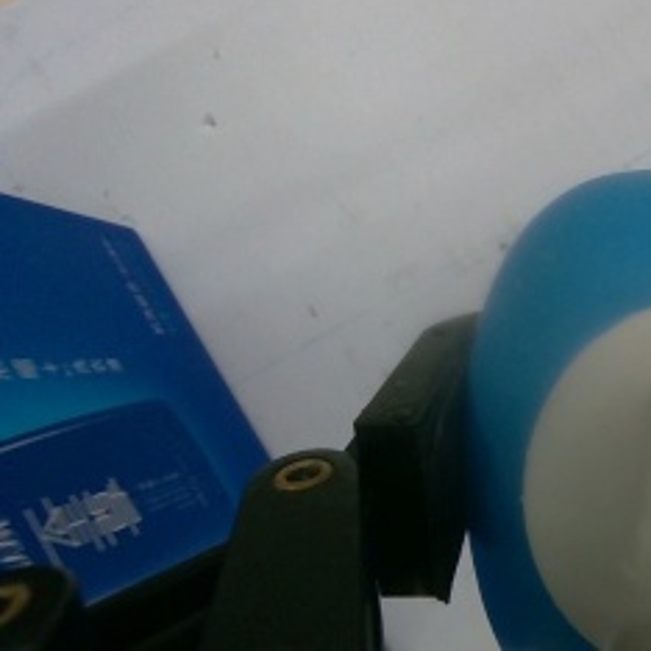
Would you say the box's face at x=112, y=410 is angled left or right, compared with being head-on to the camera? right
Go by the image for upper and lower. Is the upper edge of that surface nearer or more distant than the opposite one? more distant
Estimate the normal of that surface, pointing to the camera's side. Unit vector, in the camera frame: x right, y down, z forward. x=0.81, y=-0.51, z=-0.30
